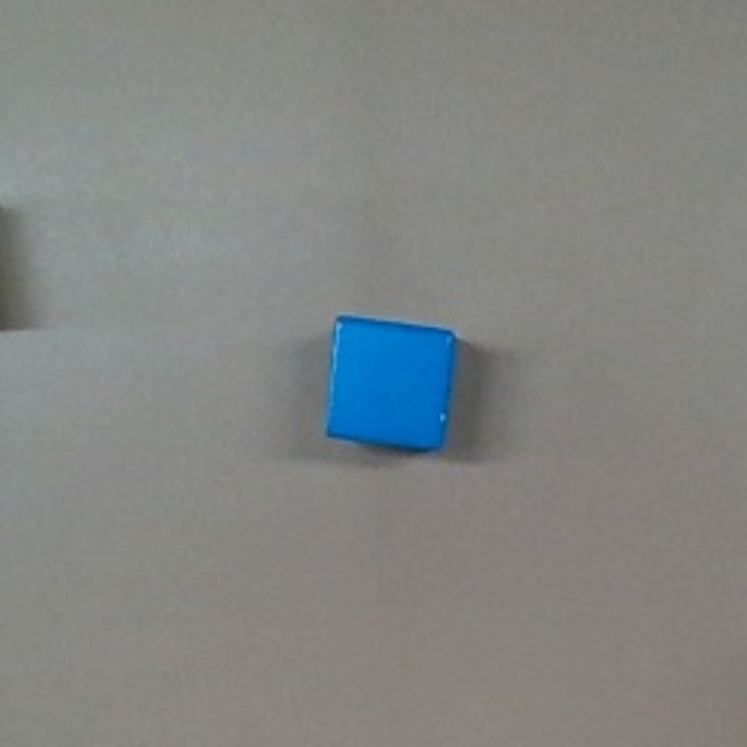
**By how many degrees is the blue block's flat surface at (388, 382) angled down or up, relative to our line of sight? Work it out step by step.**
Normal (right, down, forward): (-0.12, 0.01, -0.99)
Result: down by 1°

